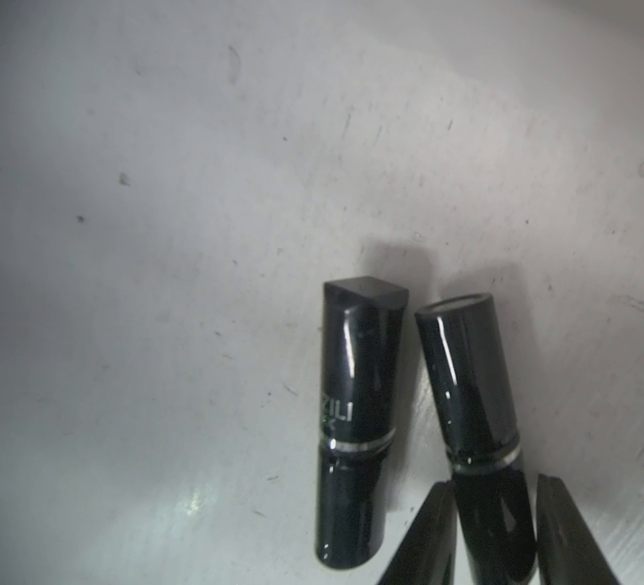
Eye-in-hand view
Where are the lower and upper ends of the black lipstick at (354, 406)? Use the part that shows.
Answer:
(345, 568) and (362, 276)
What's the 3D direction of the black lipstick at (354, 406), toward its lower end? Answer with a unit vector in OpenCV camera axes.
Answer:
[-0.04, 0.97, 0.26]
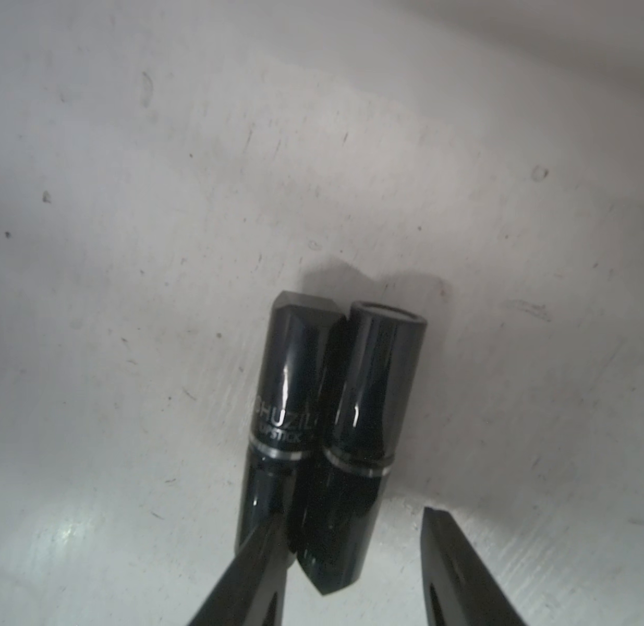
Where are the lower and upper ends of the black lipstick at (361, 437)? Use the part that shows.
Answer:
(319, 592) and (396, 308)
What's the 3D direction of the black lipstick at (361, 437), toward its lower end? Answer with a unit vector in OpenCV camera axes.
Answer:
[-0.25, 0.96, 0.14]
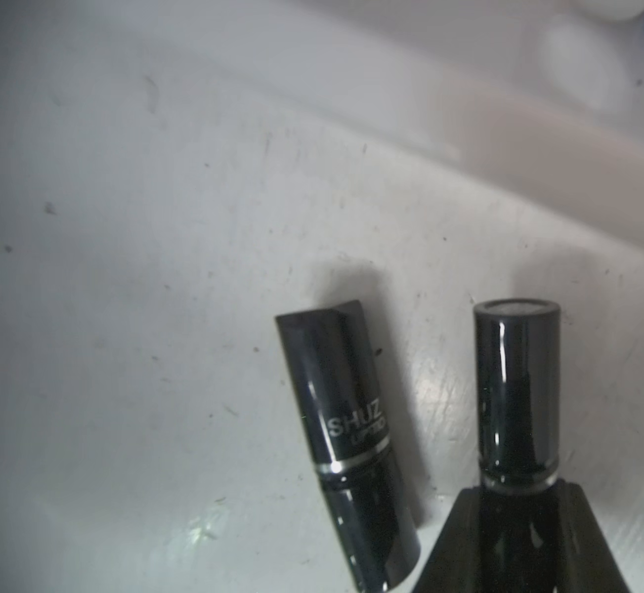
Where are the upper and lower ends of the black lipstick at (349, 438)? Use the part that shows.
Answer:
(313, 307) and (390, 589)
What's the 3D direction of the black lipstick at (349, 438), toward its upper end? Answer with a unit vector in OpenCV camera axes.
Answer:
[-0.24, -0.97, -0.01]
